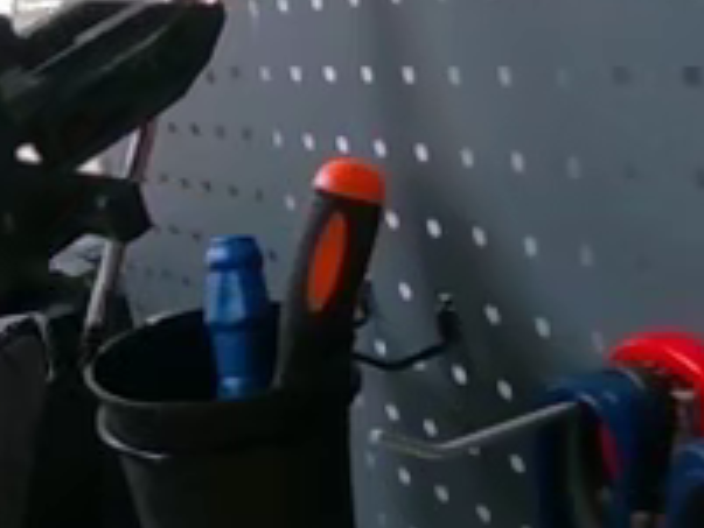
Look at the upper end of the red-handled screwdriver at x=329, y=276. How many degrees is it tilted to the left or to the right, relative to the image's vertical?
right by 15°
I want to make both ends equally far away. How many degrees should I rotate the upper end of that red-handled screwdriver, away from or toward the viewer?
turn it toward the viewer by 4°
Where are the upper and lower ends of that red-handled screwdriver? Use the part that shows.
x=359, y=161 and x=299, y=391
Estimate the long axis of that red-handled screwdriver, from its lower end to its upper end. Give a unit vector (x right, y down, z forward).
x=0.25, y=-0.96, z=0.09
